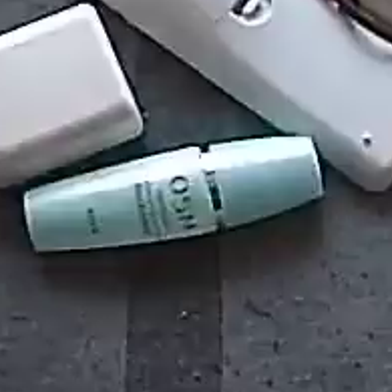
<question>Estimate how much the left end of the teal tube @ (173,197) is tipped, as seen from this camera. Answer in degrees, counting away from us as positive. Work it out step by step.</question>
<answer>Ends: left (24,224); right (321,165)
Axis, right to left (right, down, forward): (-0.98, 0.21, -0.01)
Result: 0</answer>
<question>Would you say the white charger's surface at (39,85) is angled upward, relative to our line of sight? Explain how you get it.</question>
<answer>Normal (right, down, forward): (-0.04, -0.21, -0.98)
Result: Yep</answer>
